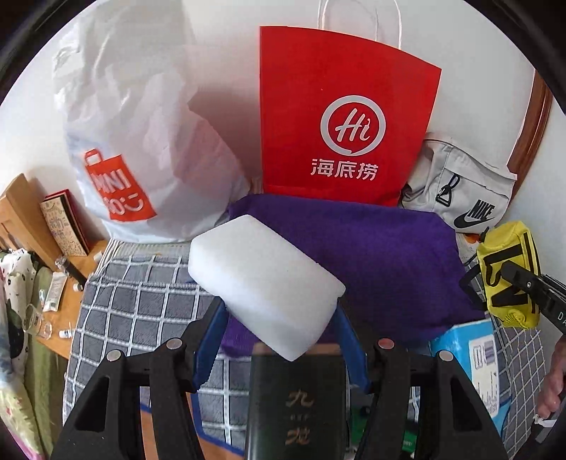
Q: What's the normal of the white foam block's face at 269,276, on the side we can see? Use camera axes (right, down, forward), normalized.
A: x=0.35, y=-0.70, z=-0.62
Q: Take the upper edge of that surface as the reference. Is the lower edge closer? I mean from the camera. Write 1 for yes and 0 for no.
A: 1
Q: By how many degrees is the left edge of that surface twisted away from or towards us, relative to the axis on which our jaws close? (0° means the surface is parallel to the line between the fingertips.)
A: towards by 19°
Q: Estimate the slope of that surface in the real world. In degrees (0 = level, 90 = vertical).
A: 19°
